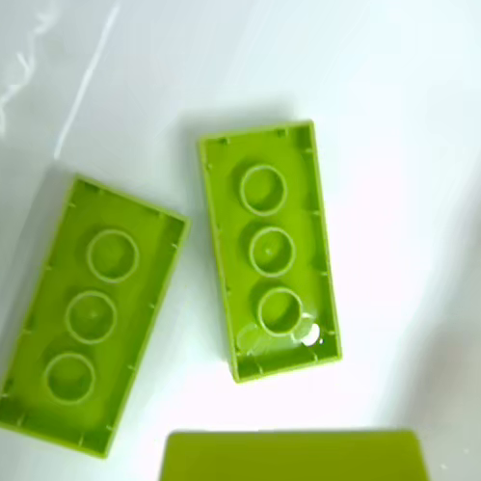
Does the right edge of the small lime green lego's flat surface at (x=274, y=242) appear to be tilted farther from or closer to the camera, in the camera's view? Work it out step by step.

Normal (right, down, forward): x=0.09, y=0.10, z=-0.99
Result: farther

